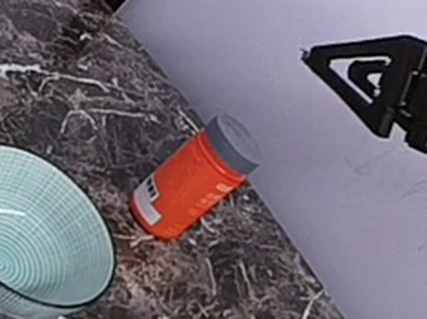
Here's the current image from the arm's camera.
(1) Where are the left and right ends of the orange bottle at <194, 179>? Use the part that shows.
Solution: <141, 225> and <248, 133>
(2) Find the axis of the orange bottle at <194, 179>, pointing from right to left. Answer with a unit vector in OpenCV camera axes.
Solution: x=-0.70, y=0.60, z=0.38
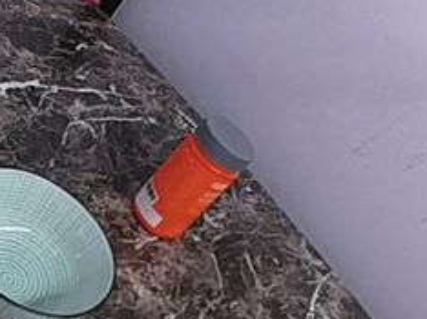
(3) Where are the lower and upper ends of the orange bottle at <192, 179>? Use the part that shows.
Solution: <145, 229> and <239, 130>
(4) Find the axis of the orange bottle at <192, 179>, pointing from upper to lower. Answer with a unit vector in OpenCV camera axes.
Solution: x=-0.62, y=0.66, z=0.42
